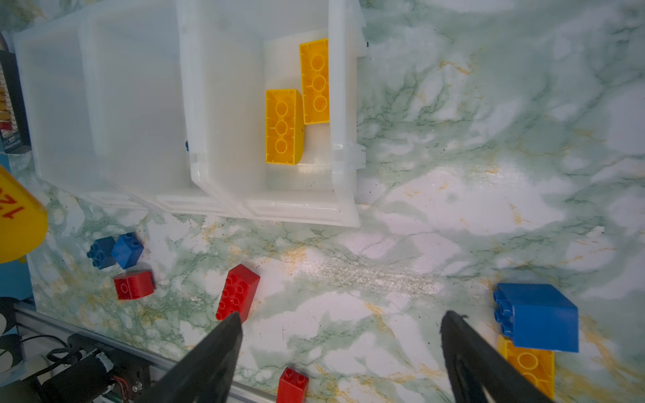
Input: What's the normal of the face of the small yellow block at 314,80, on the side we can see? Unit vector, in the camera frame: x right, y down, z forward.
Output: [-0.33, 0.14, -0.93]
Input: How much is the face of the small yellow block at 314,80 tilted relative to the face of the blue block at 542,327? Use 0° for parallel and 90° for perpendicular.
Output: 3°
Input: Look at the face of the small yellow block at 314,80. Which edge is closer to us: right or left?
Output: Right
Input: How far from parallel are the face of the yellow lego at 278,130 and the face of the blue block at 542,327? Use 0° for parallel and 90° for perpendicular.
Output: 6°
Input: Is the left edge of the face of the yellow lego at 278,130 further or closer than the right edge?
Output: Further
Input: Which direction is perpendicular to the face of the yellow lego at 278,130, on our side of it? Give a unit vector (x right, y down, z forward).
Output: [-0.28, 0.15, -0.95]
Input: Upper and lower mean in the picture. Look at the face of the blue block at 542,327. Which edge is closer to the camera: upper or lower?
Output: Upper
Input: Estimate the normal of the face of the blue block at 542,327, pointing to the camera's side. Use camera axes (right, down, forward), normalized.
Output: [-0.38, 0.13, -0.92]
